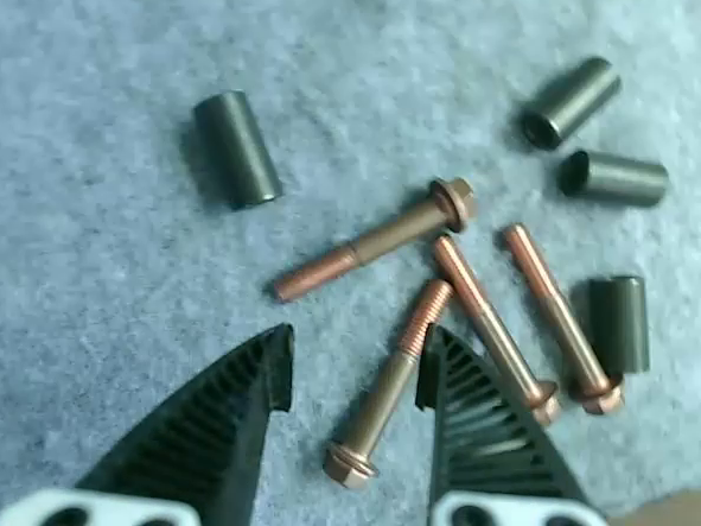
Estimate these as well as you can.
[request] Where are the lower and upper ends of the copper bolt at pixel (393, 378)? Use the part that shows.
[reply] (339, 482) and (443, 281)
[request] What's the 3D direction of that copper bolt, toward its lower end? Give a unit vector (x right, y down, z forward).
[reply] x=-0.49, y=0.85, z=-0.19
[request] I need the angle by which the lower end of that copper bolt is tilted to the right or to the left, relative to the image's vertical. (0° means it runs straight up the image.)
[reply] 28° to the left
